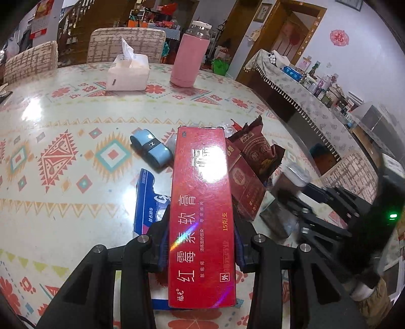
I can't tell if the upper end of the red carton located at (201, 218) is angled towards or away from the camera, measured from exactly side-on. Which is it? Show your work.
Ends: upper (198, 126); lower (205, 308)
Axis, lower to upper (right, down, forward): x=-0.04, y=-0.83, z=0.55
Result: Away from the camera

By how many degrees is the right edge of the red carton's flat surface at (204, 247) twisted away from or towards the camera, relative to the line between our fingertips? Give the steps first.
Normal (right, down, forward): x=0.07, y=-0.57, z=-0.82
Line between the fingertips: x=1.00, y=0.01, z=0.02
Result: 3° away from the camera

